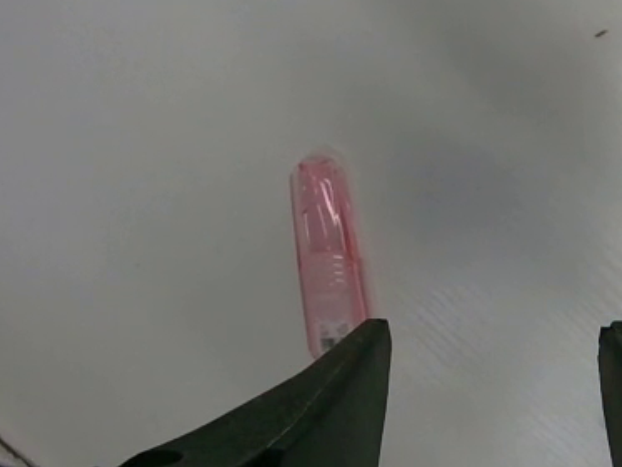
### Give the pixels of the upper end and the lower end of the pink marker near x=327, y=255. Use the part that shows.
x=314, y=155 and x=340, y=354

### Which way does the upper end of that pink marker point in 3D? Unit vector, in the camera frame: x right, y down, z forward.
[-0.13, -0.99, -0.05]

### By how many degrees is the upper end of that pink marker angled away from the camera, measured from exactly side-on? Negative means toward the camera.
-5

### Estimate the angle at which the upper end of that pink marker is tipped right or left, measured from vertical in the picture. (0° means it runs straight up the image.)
left by 7°

